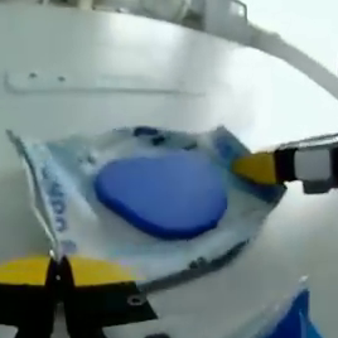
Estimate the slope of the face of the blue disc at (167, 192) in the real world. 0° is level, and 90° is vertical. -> 1°
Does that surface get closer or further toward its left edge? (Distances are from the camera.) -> closer
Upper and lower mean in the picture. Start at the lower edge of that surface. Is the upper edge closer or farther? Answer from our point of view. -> farther
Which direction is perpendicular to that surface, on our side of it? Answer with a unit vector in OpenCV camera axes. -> x=0.37, y=-0.73, z=-0.57
